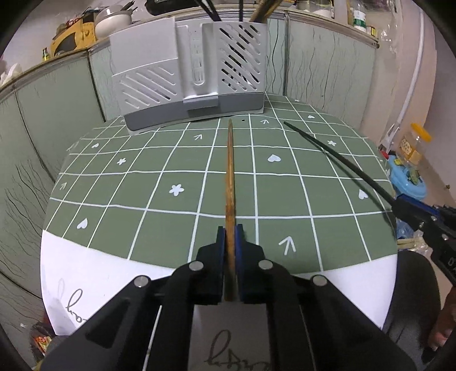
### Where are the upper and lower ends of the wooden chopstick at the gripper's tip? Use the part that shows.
(230, 119) and (230, 300)

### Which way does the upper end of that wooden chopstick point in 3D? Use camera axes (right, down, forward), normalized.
(0.01, -0.70, 0.72)

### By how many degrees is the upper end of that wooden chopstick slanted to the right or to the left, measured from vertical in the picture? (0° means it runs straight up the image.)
0 deg.

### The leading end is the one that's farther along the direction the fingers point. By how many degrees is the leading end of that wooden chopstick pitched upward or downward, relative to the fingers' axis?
30 deg up.

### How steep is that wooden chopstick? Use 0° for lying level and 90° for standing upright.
1 deg.

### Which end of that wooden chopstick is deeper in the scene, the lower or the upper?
Upper.

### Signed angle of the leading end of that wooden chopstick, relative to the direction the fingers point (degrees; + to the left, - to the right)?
-1

